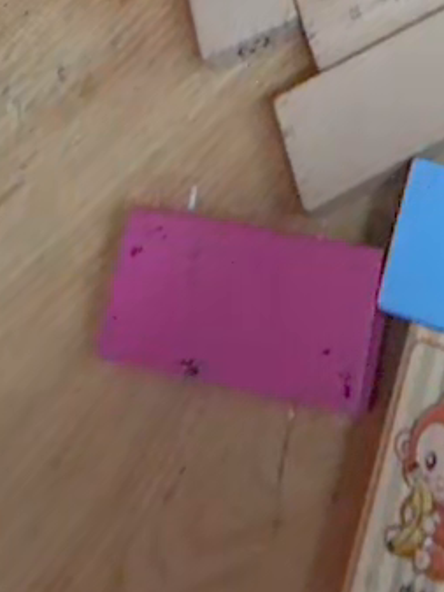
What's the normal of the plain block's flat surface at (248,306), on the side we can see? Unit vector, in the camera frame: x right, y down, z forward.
x=-0.35, y=0.00, z=-0.94
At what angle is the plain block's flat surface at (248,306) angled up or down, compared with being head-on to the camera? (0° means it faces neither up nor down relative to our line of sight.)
1 deg down
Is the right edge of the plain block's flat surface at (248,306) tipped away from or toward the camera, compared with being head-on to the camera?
toward
